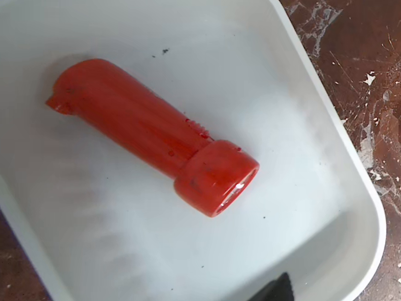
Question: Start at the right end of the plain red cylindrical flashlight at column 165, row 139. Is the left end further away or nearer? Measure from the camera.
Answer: Further away

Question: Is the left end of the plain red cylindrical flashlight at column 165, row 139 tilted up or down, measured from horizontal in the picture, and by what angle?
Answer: Up by 35°

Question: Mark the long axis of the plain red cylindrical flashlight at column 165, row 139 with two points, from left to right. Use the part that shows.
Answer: column 65, row 70 and column 241, row 192

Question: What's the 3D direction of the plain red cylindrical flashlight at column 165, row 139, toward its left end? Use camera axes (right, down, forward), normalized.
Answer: (-0.73, -0.62, 0.28)

